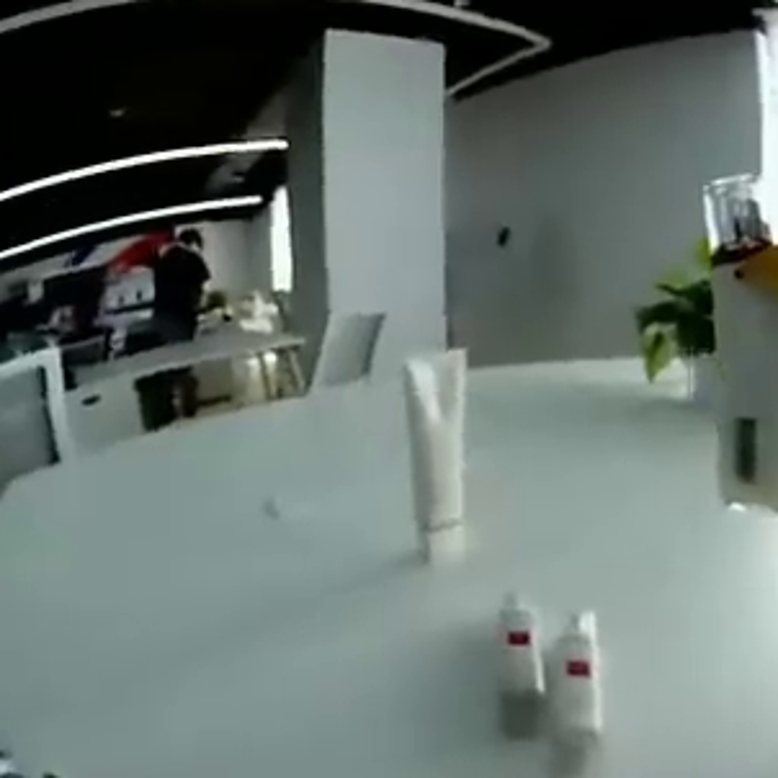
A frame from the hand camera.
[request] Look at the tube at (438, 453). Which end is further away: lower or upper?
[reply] The lower end
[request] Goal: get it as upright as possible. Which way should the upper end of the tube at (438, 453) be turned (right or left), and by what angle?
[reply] 0°
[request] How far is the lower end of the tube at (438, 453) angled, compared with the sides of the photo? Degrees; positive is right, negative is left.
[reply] 2
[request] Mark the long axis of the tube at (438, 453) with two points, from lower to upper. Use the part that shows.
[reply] (442, 557) and (435, 349)
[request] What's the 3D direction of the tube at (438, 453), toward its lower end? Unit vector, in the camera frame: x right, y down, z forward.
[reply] (0.07, 0.98, 0.18)
